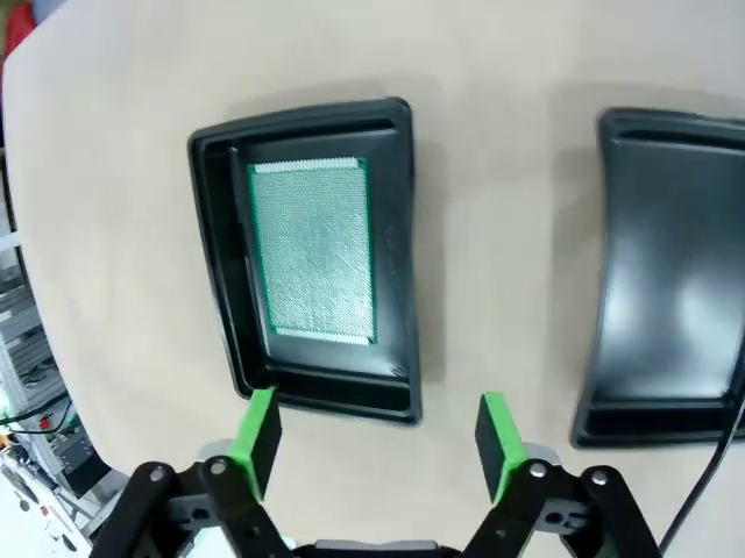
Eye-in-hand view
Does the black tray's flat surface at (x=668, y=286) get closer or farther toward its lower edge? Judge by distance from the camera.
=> Farther
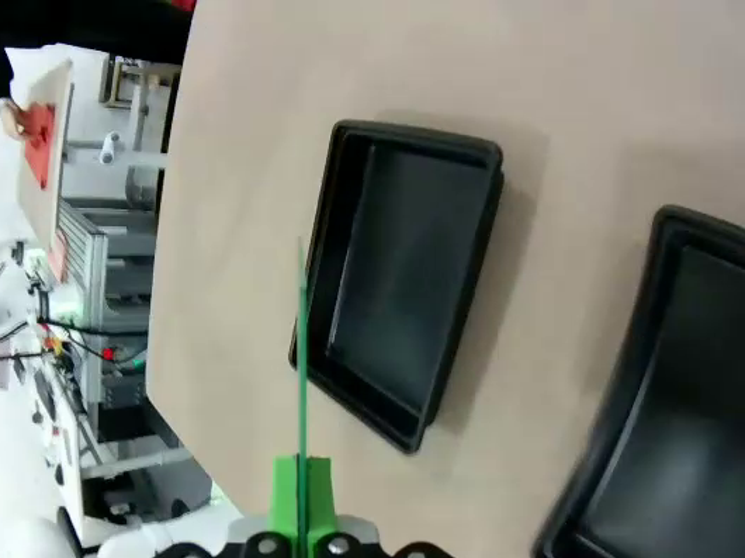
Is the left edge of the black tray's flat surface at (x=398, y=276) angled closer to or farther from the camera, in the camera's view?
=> Farther
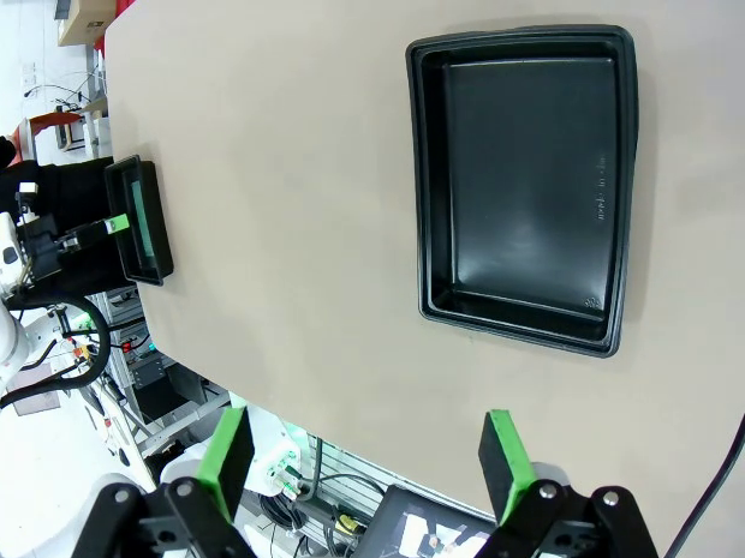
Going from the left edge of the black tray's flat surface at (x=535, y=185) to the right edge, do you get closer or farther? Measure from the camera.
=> Closer
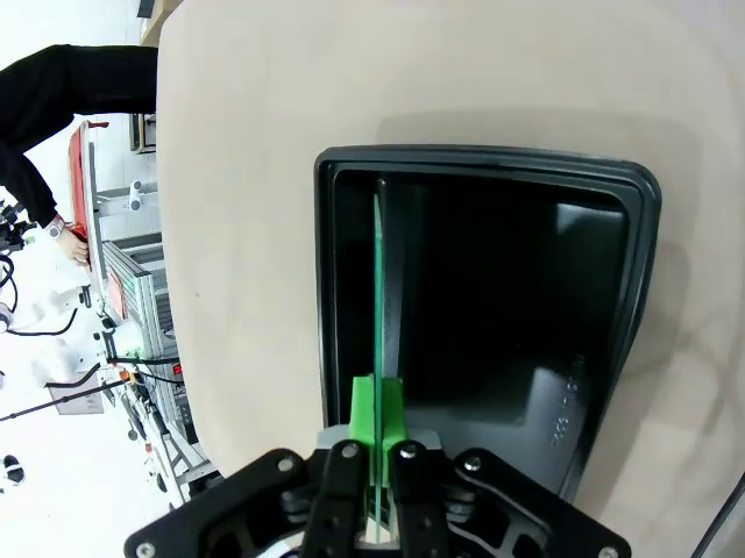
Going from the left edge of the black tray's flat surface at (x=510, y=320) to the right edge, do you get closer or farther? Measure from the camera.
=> Closer
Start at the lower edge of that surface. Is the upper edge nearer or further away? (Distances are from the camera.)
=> Nearer
